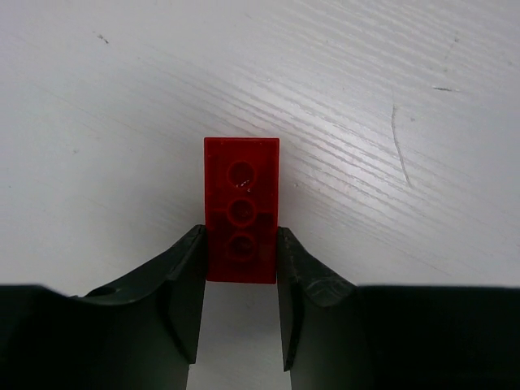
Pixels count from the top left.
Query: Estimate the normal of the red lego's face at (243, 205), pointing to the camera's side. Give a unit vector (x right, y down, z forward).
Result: (-0.06, 0.17, -0.98)
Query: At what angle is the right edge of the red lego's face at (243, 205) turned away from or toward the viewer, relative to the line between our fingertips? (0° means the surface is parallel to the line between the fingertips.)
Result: Toward by 4°.
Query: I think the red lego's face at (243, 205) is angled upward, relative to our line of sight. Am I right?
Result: No.
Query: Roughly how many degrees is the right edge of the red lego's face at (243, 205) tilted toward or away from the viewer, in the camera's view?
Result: Toward by 7°.
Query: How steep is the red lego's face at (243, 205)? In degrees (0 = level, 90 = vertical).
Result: 3°.
